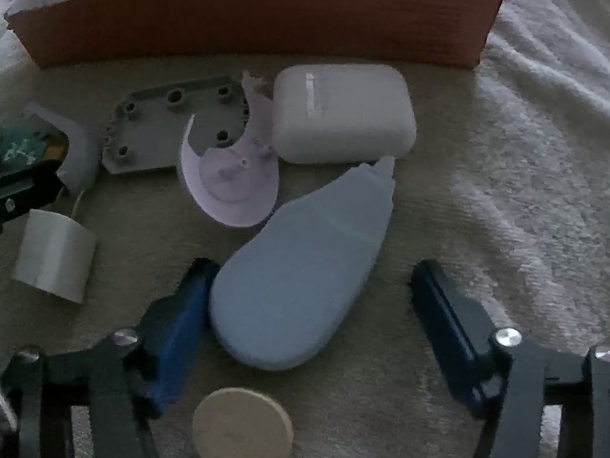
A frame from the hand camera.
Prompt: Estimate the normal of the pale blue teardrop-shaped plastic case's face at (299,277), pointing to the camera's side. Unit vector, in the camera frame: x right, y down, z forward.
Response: (0.00, -0.36, -0.93)

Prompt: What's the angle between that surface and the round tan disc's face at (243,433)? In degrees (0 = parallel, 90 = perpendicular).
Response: 4 degrees

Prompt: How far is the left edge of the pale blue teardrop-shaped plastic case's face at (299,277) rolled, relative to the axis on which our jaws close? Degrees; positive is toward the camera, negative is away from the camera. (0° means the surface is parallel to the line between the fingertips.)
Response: 1

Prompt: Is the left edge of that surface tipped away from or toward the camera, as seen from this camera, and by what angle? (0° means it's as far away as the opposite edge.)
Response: away from the camera by 1 degree

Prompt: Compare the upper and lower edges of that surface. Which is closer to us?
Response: the lower edge

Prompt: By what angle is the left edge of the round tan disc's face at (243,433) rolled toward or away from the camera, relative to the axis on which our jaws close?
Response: away from the camera by 2 degrees

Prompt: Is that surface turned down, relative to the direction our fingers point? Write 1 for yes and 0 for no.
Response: 0

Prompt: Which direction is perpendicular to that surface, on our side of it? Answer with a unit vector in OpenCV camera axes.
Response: (-0.04, -0.32, -0.95)

